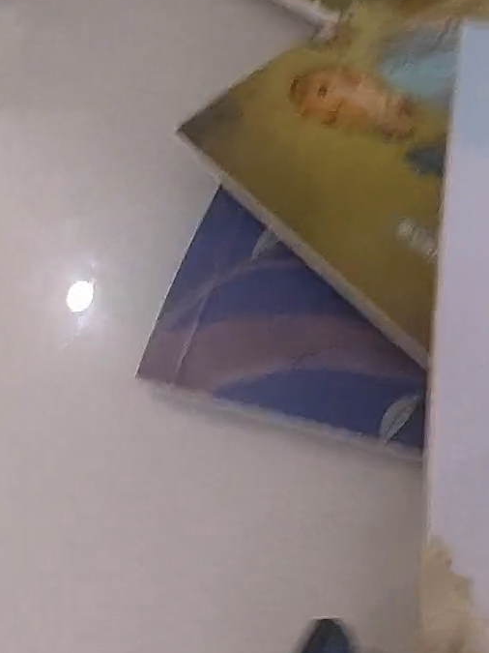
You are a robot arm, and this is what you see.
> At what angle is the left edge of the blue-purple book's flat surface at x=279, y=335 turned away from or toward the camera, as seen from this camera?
10 deg away from the camera
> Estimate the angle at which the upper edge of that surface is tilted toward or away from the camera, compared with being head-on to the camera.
23 deg away from the camera
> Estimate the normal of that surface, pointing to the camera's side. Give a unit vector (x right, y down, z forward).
[-0.21, -0.40, -0.89]
